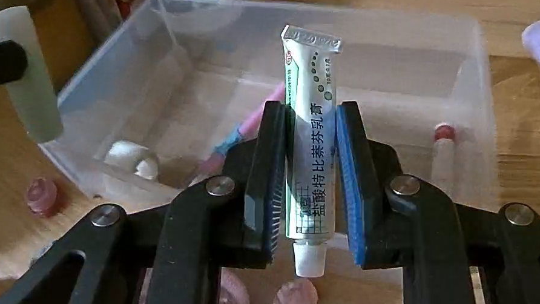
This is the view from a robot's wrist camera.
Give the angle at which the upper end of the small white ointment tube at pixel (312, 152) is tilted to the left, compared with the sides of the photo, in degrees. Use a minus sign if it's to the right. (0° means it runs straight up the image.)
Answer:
0
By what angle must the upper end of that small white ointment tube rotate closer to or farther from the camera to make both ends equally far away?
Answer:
turn it closer to the camera by 8°
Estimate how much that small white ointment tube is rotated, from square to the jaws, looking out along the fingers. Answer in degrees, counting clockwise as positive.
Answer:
0
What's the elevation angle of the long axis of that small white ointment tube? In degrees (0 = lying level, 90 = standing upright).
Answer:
27°
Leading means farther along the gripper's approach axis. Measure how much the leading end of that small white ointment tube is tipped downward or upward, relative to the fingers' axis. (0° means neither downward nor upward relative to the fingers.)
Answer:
up by 48°
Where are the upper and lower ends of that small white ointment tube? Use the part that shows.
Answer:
(311, 24) and (313, 278)
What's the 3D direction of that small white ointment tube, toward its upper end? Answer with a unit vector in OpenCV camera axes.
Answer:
(0.03, -0.99, 0.12)
